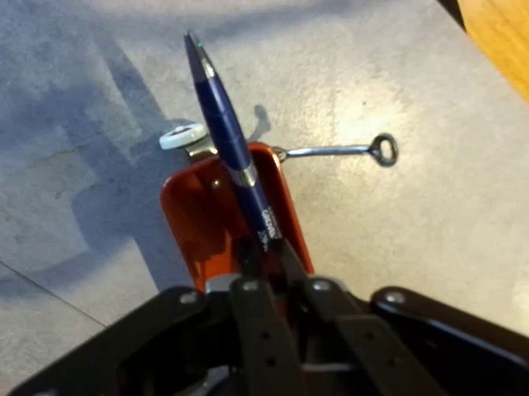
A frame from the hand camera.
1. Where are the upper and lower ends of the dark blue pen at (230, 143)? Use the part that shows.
(186, 32) and (271, 249)
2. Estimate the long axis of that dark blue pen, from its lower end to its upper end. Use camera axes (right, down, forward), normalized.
(-0.30, -0.82, -0.49)
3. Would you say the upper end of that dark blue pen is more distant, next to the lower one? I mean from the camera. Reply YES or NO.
NO
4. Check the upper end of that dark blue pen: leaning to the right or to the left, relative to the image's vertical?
left
